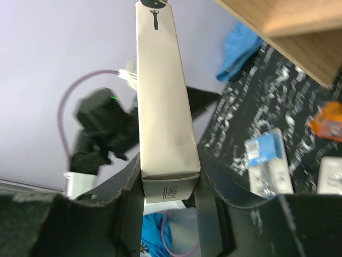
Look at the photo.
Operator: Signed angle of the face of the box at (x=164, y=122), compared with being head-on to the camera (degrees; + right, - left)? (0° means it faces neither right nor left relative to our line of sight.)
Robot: 4
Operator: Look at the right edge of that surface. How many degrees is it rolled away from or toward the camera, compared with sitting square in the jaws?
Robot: 6° away
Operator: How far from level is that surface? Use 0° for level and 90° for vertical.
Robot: 64°
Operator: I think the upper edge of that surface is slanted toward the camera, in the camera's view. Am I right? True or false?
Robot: false
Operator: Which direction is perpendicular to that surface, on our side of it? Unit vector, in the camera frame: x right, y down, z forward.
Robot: [0.09, -0.48, -0.87]
